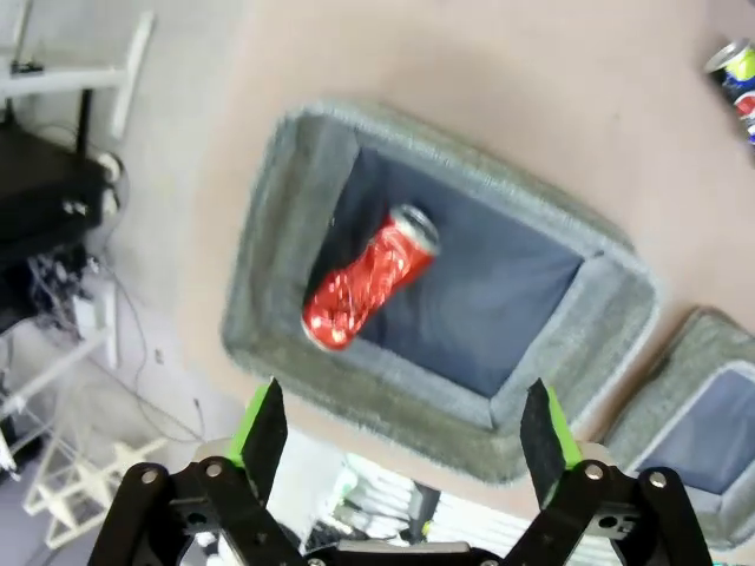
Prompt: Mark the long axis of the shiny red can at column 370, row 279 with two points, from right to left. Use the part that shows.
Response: column 430, row 221 and column 309, row 337

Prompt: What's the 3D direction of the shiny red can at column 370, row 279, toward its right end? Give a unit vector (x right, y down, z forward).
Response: [0.64, -0.60, -0.47]

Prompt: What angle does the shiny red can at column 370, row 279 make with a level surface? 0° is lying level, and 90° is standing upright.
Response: 4°

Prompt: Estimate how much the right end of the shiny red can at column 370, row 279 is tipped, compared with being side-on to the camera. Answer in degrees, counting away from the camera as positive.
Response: -30

